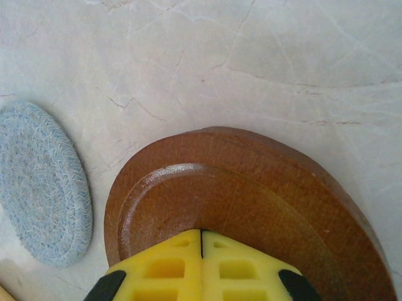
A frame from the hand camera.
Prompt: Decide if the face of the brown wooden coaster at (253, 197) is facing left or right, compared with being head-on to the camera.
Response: left

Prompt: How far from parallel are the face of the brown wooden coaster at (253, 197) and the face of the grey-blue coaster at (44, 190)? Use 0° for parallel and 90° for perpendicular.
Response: 2°

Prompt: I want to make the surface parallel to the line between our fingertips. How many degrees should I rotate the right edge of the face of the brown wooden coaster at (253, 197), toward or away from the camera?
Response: turn it away from the camera by 28°

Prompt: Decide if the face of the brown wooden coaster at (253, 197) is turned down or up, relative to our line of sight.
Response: down

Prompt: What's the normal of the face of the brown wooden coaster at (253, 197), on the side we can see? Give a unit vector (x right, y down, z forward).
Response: (-0.46, 0.19, -0.86)

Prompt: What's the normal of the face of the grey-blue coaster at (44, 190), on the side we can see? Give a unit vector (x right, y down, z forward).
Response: (-0.49, 0.19, -0.85)

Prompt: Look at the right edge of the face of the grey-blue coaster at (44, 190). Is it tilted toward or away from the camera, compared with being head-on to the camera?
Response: toward

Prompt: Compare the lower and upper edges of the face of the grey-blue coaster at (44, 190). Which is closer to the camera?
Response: upper

